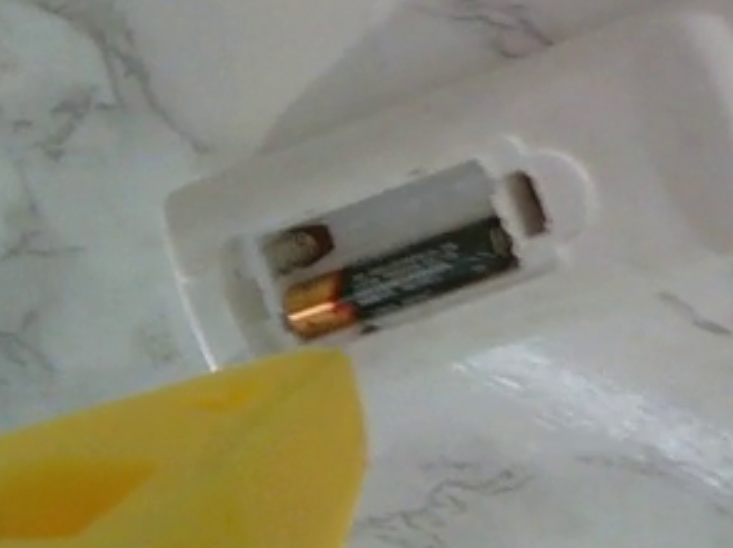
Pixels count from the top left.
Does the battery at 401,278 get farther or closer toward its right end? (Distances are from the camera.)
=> Closer.
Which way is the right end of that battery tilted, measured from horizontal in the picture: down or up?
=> Up.
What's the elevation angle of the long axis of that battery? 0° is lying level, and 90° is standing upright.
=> 2°.
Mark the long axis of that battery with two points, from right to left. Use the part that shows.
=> 510,239 and 283,320
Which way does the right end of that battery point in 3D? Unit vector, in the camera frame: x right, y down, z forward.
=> (0.84, -0.28, -0.47)
